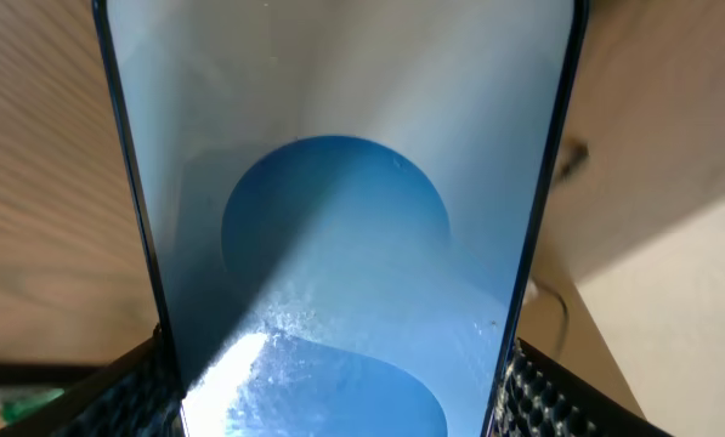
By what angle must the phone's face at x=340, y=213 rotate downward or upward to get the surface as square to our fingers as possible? turn it down by 3 degrees
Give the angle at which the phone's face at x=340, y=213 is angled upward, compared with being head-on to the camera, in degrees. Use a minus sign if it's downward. -23
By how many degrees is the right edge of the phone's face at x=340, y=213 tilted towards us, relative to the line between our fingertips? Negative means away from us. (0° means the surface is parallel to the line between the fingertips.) 1
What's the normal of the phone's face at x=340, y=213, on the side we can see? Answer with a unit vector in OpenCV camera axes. x=0.03, y=0.40, z=-0.92
